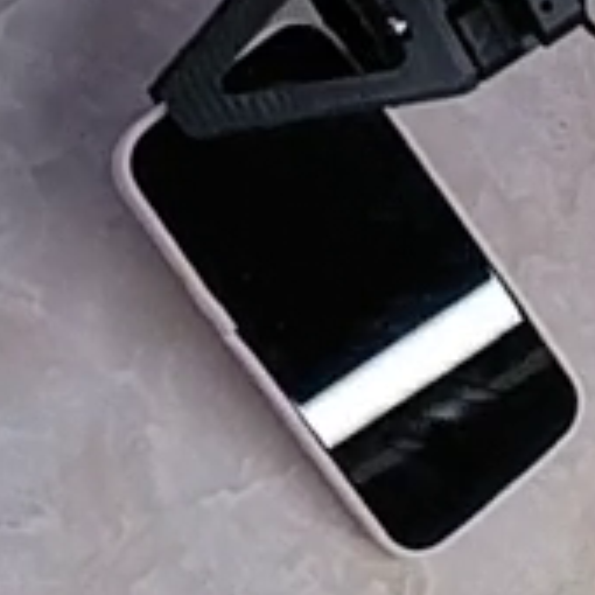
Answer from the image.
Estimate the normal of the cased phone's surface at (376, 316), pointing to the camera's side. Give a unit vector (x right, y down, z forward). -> x=0.37, y=-0.05, z=-0.93
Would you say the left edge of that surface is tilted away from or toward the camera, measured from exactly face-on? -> toward
